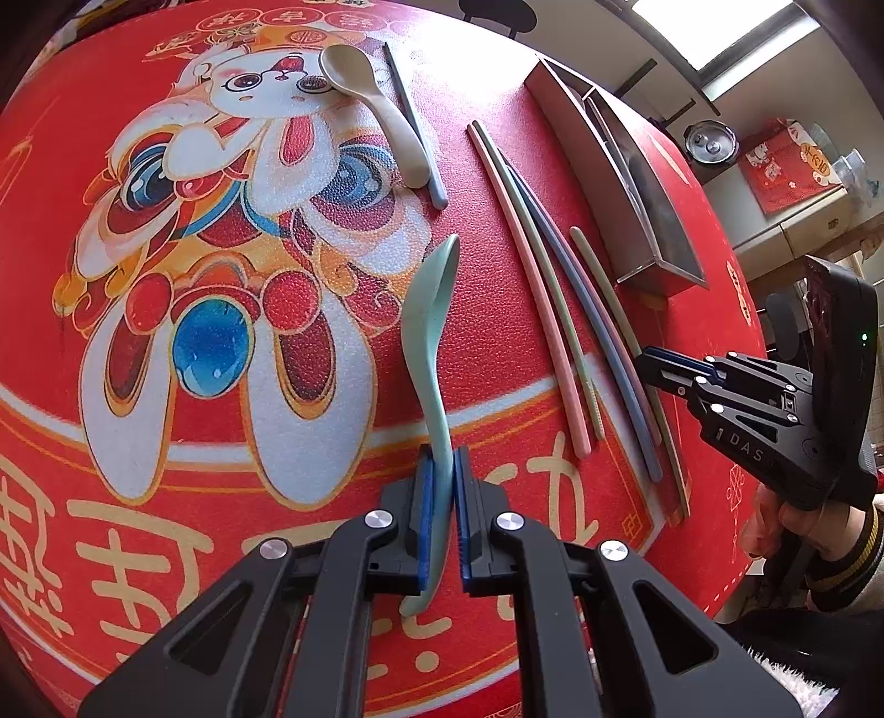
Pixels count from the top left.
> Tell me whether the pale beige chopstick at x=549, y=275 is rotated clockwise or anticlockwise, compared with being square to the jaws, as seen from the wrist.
Anticlockwise
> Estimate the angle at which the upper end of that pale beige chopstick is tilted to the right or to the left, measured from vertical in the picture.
Left by 21°
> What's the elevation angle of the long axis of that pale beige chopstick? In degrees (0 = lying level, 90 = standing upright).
1°
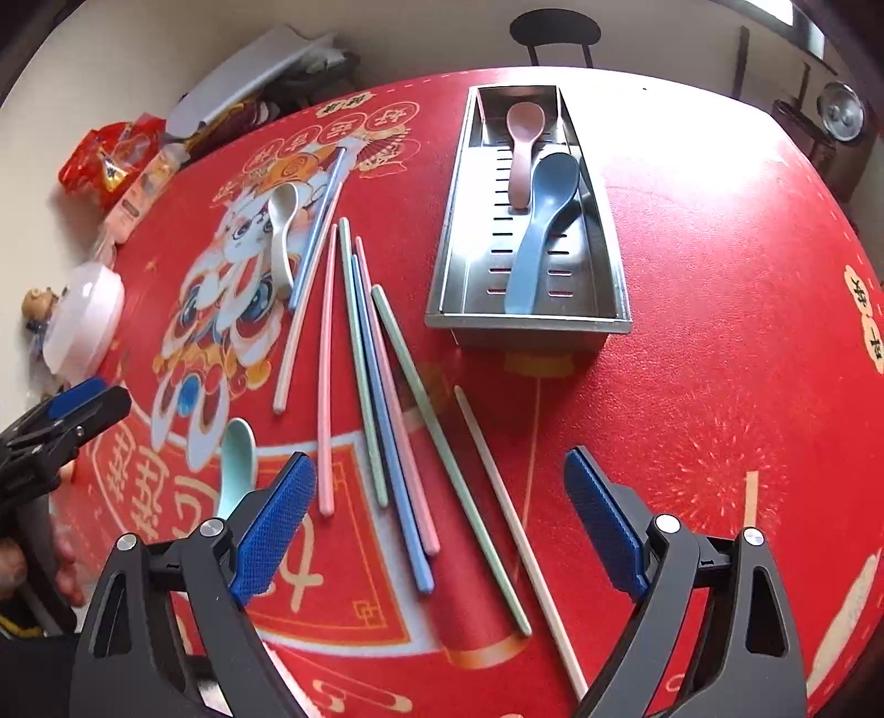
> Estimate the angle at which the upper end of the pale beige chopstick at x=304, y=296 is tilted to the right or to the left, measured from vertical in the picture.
Right by 16°
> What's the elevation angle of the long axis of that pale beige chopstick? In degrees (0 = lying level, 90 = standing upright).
1°
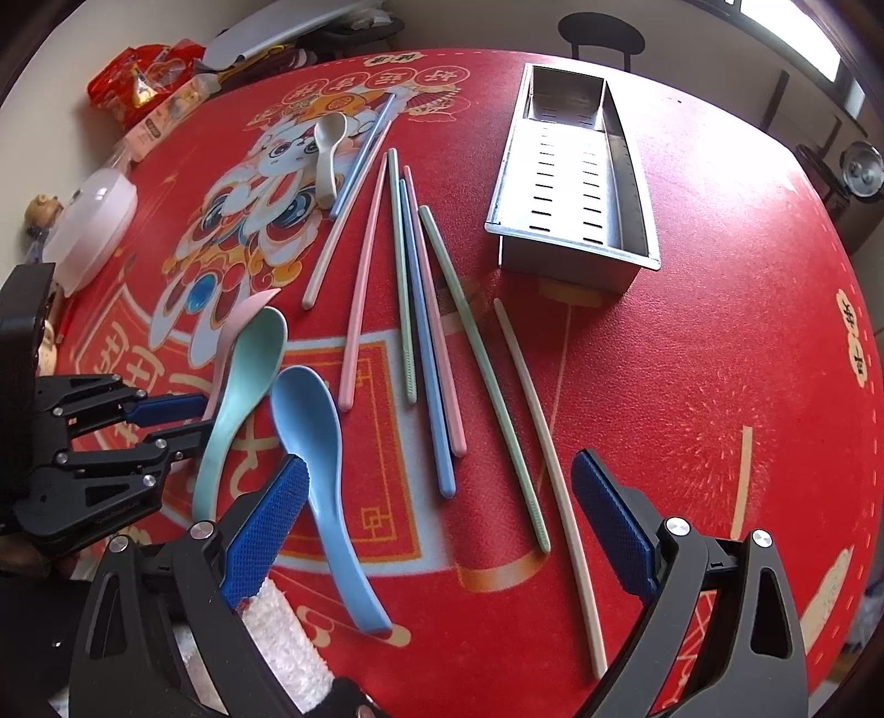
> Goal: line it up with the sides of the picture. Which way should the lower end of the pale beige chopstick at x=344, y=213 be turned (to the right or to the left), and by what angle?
Turn it right by 25°
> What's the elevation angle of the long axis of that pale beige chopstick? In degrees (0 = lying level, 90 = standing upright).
1°
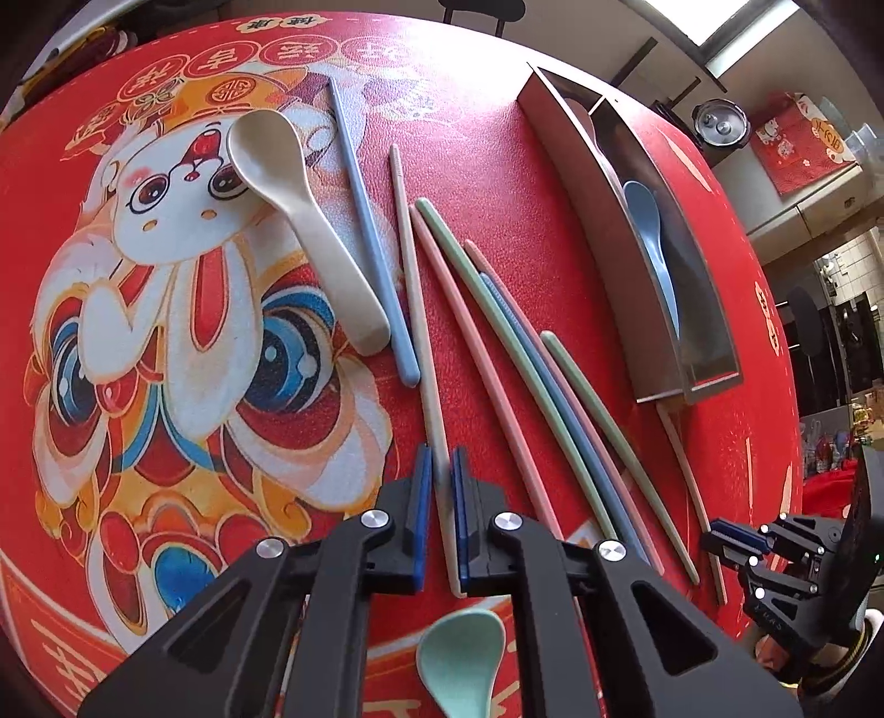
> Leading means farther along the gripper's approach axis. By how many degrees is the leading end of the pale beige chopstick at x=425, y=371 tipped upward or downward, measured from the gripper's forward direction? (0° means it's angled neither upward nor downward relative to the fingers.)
Up by 61°
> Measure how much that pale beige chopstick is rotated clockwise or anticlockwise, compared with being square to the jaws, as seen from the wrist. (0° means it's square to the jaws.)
Anticlockwise by 10°
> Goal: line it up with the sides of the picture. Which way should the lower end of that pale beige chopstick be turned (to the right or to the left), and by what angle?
Turn it left by 8°
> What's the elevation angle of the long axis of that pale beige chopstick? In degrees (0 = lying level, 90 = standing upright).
1°
